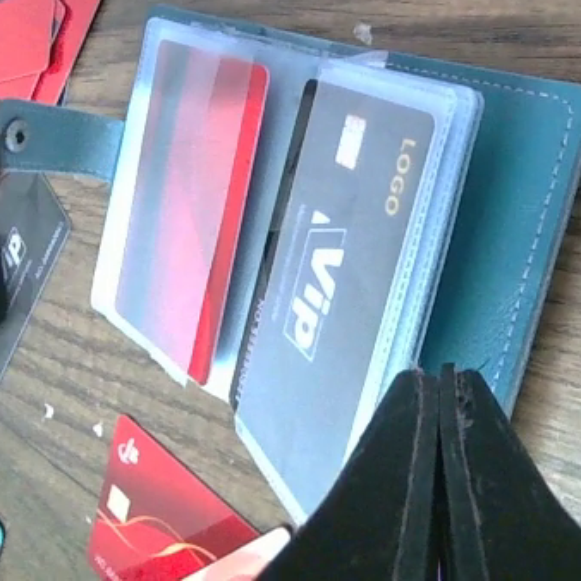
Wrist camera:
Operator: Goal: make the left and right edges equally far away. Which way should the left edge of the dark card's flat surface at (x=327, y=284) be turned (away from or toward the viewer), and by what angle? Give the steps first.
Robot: Normal (right, down, forward): (-0.87, -0.03, -0.49)
Result: turn it toward the viewer by 58°
